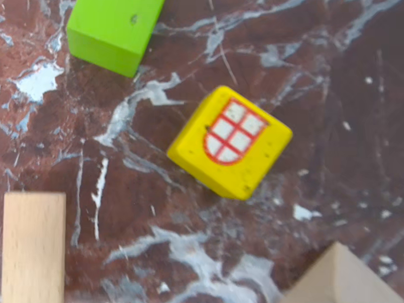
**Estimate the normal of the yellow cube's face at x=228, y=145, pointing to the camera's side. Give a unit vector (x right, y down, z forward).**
[0.27, -0.07, -0.96]

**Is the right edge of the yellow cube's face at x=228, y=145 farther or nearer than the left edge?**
Farther

